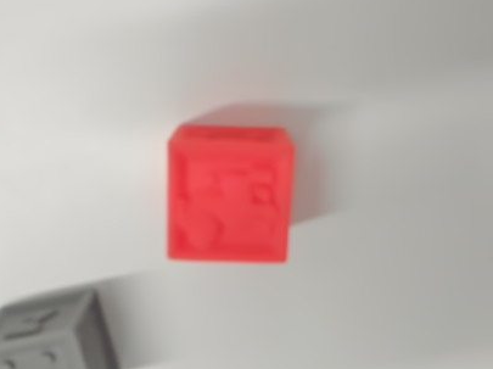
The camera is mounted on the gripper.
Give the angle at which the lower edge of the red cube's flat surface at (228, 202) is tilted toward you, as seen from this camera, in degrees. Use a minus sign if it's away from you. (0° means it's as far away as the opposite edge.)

-10

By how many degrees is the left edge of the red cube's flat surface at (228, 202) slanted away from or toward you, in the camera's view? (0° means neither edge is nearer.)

0 degrees

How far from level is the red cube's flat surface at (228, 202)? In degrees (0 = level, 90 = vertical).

3 degrees

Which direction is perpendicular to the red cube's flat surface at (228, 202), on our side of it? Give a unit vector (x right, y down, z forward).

[0.04, 0.15, -0.99]

